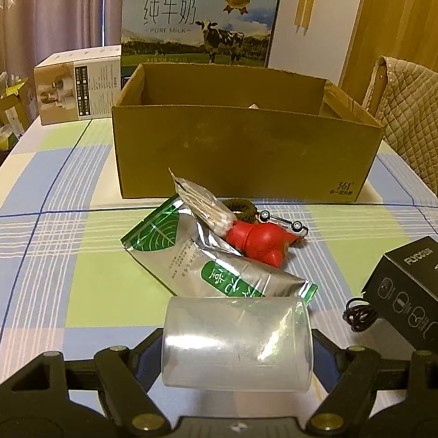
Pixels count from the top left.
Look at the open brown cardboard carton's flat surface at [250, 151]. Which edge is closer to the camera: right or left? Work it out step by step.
Normal (right, down, forward): (0.09, 0.68, -0.72)
Result: Left.

